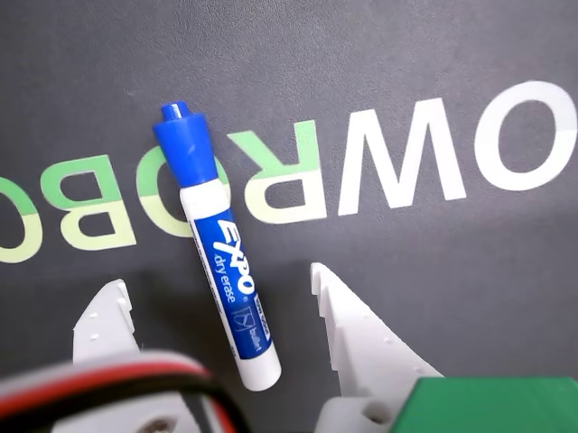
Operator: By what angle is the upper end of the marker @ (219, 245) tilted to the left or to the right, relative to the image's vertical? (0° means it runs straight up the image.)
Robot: left by 19 degrees
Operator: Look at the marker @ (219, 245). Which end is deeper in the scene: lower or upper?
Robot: lower
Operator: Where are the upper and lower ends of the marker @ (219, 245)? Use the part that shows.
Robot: (170, 103) and (267, 389)
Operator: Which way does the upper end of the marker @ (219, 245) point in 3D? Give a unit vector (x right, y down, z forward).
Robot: x=-0.25, y=-0.93, z=-0.26
